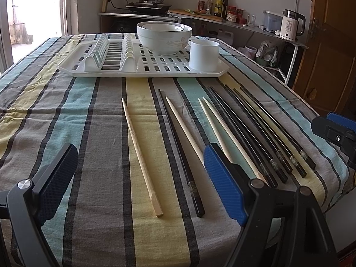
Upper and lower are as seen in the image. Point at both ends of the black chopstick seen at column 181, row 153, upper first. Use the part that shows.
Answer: column 159, row 89 and column 201, row 216
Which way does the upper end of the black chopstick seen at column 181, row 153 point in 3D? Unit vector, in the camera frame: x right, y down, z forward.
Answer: x=-0.25, y=-0.67, z=0.70
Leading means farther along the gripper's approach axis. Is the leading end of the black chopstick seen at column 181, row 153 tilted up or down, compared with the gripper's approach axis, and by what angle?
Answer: 15 degrees up
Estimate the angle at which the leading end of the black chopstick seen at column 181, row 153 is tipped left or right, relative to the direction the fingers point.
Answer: 5 degrees left
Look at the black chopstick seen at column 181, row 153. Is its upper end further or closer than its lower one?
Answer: further
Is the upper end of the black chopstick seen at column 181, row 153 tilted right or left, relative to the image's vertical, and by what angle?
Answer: 19 degrees left
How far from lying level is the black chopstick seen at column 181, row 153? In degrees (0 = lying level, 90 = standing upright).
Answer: 0 degrees
